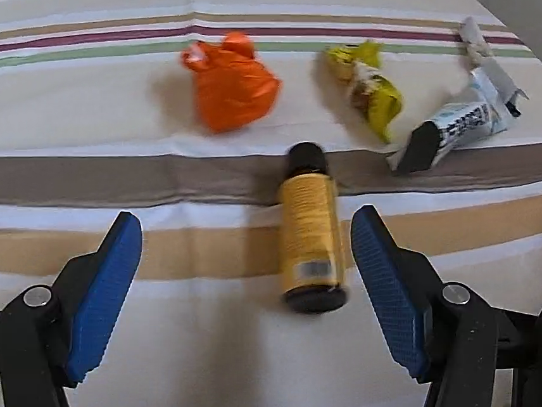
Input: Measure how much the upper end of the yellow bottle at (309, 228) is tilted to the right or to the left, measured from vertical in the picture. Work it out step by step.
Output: Ends: upper (303, 142); lower (314, 314)
Result: Left by 4 degrees.
